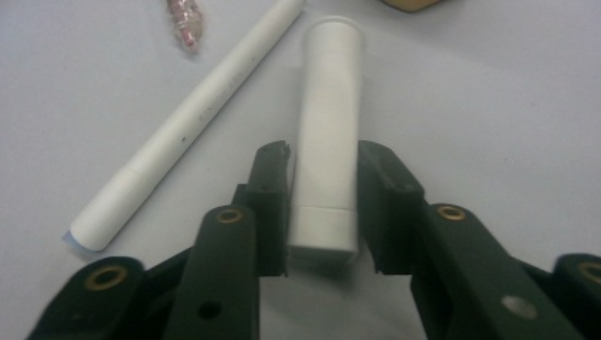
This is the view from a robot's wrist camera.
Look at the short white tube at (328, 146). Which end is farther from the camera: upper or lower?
the upper end
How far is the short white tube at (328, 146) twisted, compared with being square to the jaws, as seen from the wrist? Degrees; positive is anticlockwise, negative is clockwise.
-5
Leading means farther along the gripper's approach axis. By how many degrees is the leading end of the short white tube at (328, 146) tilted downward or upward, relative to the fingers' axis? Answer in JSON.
{"direction": "up", "degrees": 49}
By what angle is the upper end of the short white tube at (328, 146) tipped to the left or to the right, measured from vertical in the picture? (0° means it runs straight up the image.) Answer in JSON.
{"direction": "right", "degrees": 2}
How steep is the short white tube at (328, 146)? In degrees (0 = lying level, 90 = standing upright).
6 deg
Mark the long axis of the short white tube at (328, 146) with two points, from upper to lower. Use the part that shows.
(333, 17) and (323, 269)
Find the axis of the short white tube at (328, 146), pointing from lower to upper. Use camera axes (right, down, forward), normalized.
(0.07, -0.92, 0.39)
